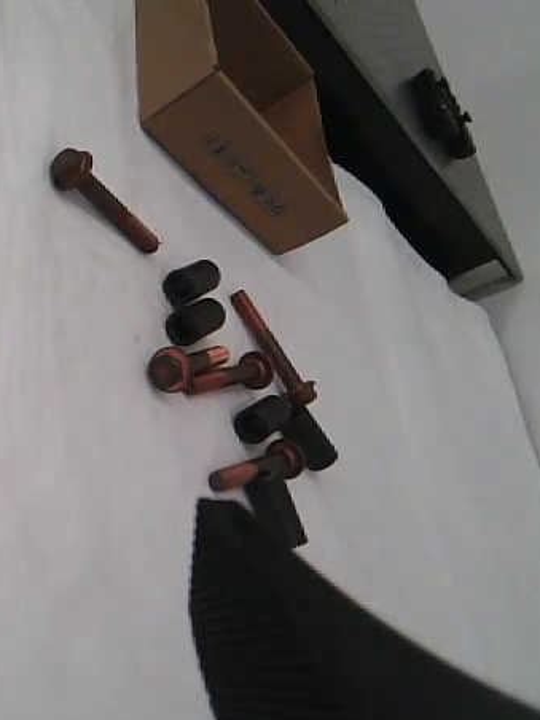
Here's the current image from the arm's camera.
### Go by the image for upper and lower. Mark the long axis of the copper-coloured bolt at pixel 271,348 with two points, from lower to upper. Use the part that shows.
308,404 and 235,293

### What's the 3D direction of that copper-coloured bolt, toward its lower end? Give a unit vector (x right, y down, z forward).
(0.52, 0.85, 0.10)

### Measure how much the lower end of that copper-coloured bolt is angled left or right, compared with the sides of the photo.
33° right

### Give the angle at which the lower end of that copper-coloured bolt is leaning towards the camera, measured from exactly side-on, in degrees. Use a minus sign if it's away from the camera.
-5

